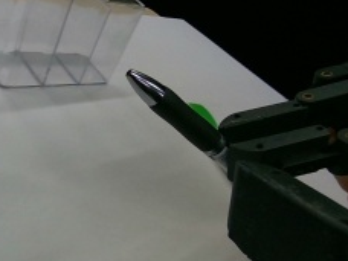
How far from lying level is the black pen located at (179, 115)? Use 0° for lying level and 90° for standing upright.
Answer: 20 deg
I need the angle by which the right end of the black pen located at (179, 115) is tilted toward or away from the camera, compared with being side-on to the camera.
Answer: away by 33 deg
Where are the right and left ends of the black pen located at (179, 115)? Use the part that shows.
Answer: (233, 162) and (128, 70)
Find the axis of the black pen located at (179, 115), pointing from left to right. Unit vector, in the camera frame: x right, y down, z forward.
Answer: (0.63, 0.55, 0.54)
